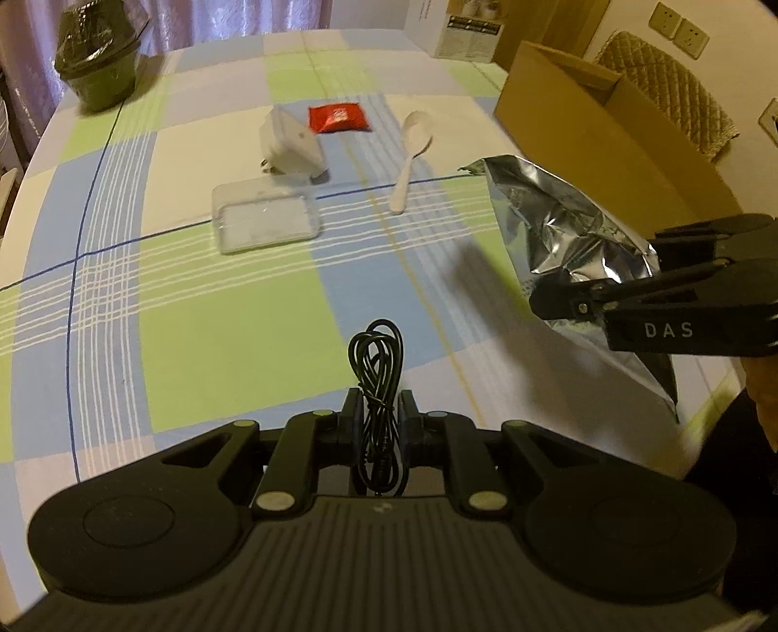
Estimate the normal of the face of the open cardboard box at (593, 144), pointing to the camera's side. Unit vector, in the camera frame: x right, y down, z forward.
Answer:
[-0.95, 0.18, -0.24]
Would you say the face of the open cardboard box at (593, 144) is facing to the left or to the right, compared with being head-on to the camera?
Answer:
left
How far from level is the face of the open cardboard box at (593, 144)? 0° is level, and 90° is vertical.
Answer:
87 degrees
